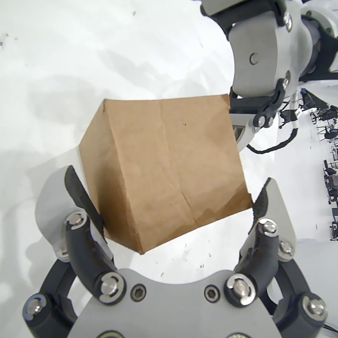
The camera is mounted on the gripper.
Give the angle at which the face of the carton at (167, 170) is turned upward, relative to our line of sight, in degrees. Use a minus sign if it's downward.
8
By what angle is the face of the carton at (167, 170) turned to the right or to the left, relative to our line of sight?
right by 22 degrees
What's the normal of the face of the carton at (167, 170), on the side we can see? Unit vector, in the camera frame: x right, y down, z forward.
x=0.37, y=-0.14, z=-0.92
